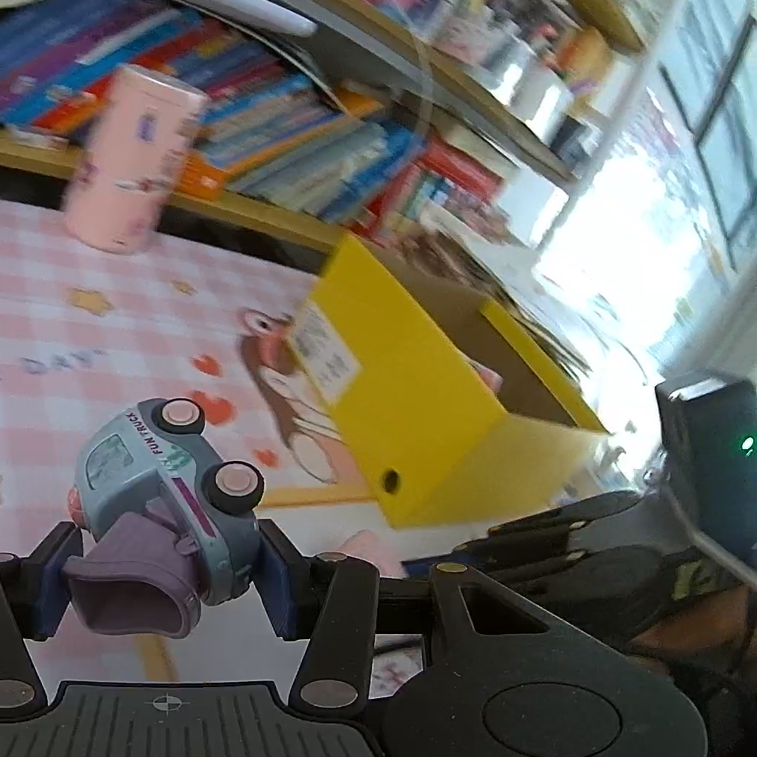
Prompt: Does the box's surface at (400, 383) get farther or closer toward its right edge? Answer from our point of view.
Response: Closer.

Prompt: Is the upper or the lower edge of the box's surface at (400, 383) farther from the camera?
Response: Upper.

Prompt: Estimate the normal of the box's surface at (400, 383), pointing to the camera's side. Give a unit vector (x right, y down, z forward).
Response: [-0.67, -0.13, -0.73]

